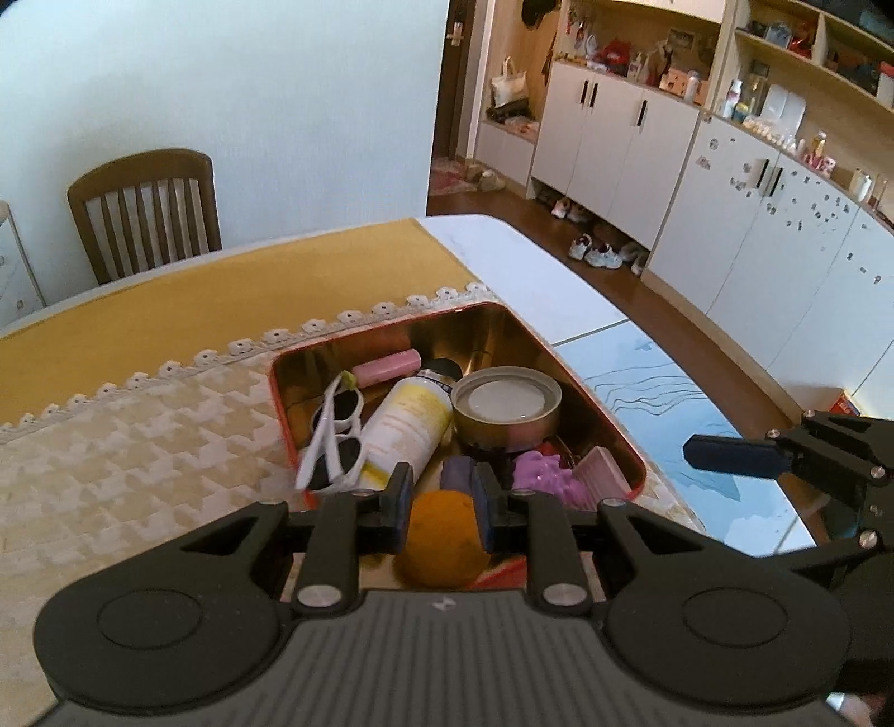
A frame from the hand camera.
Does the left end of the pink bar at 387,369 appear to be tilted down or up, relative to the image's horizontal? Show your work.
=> Ends: left 354,379; right 421,358
Result: Down
